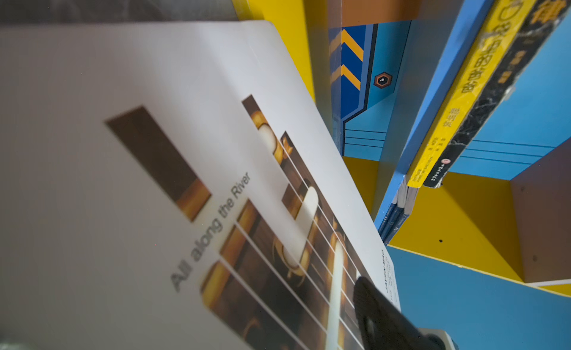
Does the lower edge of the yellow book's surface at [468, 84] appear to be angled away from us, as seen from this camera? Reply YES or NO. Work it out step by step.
Normal (right, down, forward): [-0.26, 0.84, -0.48]
Result: YES
